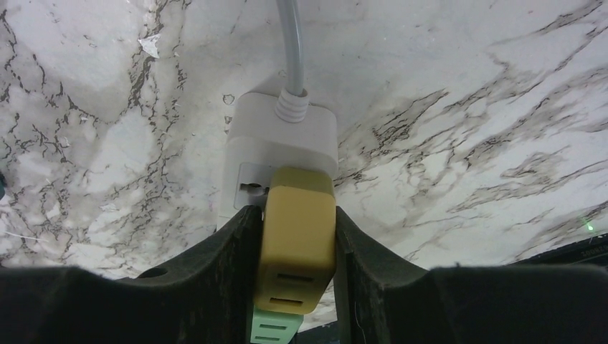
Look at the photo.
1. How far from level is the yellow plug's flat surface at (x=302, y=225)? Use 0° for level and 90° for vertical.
80 degrees
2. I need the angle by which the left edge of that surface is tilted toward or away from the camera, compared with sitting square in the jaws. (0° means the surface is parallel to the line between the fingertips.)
10 degrees toward
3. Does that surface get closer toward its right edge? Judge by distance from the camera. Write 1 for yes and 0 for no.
0
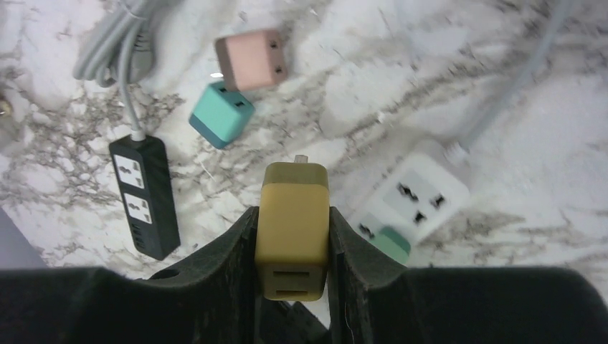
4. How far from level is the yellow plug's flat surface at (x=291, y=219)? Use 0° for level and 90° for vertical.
65 degrees
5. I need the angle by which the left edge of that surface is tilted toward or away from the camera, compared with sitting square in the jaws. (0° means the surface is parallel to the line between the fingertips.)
1 degree toward
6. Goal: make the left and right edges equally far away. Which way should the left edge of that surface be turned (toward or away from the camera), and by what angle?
turn it 2 degrees toward the camera
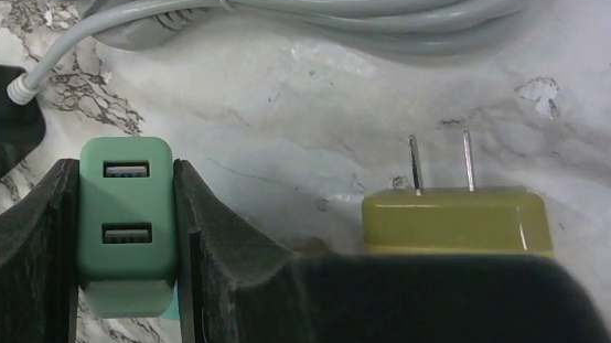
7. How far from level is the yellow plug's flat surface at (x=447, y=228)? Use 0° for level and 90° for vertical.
2 degrees
